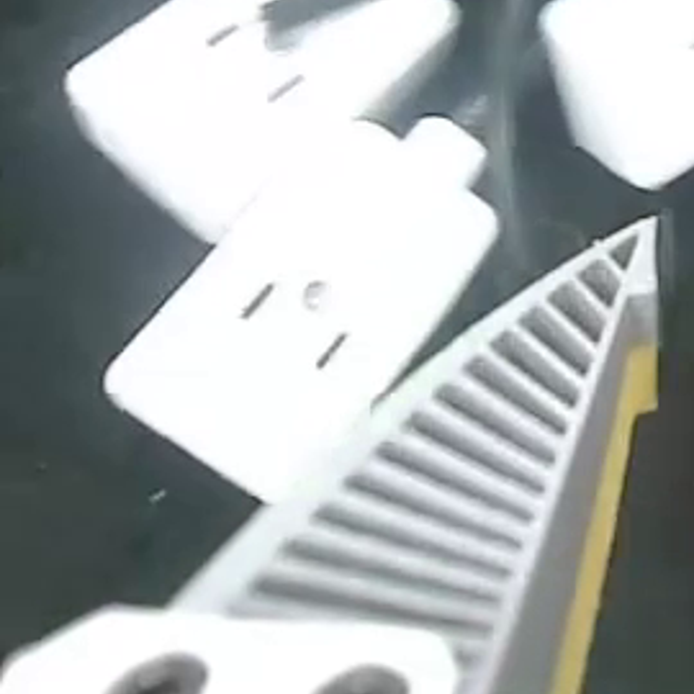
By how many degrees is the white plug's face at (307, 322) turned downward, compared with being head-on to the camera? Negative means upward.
-10
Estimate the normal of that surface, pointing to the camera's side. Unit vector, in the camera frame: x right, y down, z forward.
[-0.05, -0.15, -0.99]
